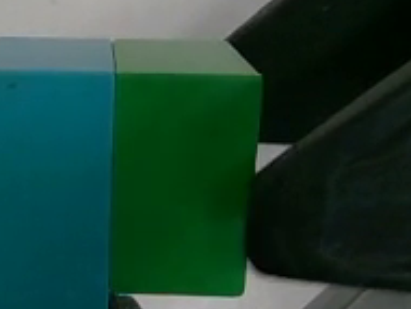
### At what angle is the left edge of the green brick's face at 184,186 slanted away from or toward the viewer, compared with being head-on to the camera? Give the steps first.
Normal (right, down, forward): x=0.18, y=0.24, z=-0.95
Result: 9° toward

